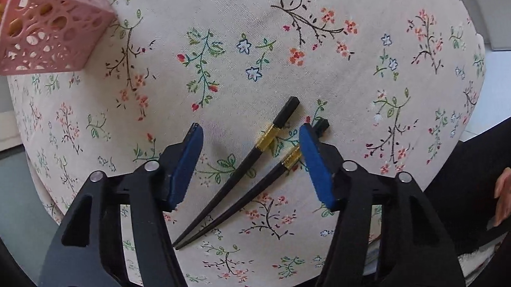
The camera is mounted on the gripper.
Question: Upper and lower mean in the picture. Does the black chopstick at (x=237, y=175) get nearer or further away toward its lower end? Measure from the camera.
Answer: Further away.

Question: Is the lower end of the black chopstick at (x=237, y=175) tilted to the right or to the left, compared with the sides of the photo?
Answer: To the left.

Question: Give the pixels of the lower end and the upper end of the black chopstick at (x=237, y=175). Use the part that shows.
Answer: (x=172, y=246) and (x=296, y=97)

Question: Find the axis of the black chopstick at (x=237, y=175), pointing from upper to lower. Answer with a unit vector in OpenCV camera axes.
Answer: (-0.56, 0.75, 0.34)

